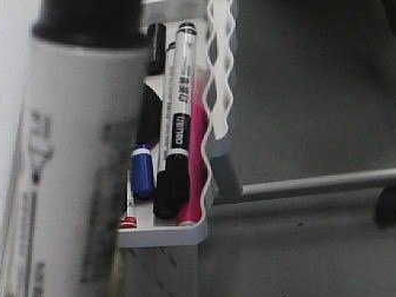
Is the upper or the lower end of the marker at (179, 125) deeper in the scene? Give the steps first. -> Ends: upper (186, 22); lower (173, 219)
Axis, lower to upper (right, down, forward): [0.02, -0.84, 0.55]
Result: upper
